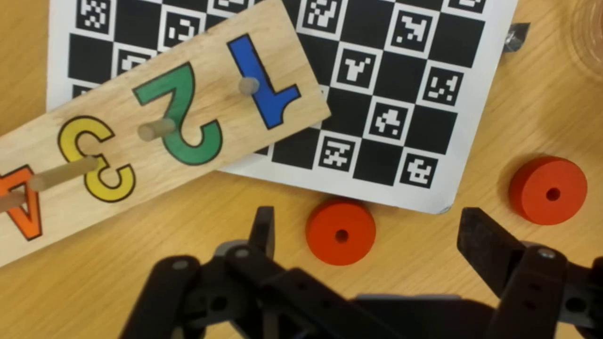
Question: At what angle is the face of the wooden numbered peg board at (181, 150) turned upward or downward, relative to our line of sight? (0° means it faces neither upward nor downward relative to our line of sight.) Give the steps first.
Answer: Normal (right, down, forward): x=-0.03, y=0.27, z=-0.96
Result: 13 degrees down

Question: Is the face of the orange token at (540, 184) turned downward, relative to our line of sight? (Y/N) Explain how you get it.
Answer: Normal (right, down, forward): x=0.01, y=0.22, z=-0.97
Result: Y

